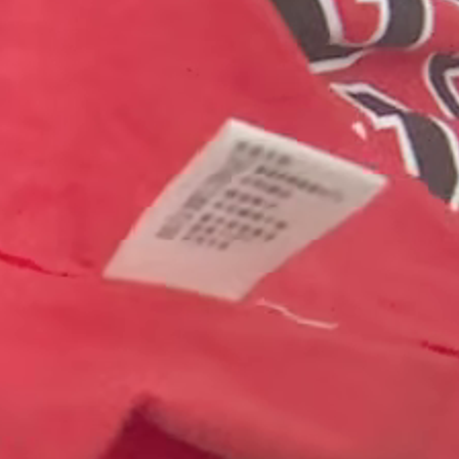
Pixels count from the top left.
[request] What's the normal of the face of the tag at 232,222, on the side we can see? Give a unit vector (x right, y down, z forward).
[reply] x=0.21, y=0.77, z=-0.60
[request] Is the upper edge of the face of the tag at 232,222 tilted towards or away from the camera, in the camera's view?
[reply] towards
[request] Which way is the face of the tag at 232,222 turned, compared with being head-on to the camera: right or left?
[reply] right
